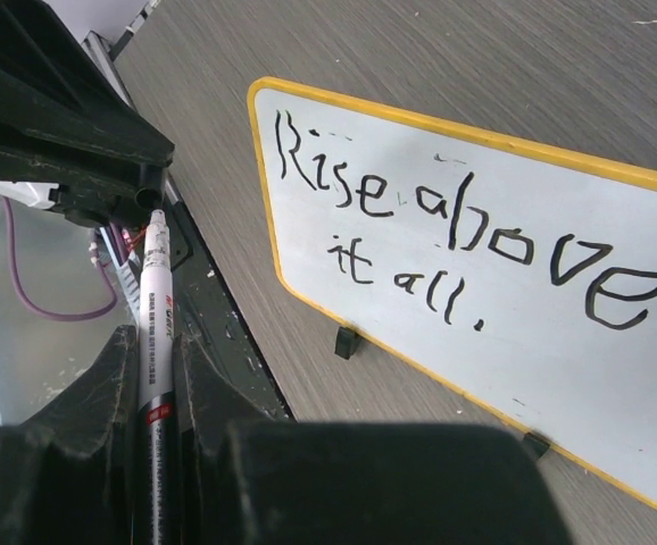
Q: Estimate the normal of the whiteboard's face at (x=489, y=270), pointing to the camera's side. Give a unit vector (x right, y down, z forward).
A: x=-0.61, y=0.61, z=-0.51
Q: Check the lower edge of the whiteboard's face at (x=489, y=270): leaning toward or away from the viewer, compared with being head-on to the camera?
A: Away from the viewer
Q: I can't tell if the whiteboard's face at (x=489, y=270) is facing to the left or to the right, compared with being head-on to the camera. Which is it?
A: To the left
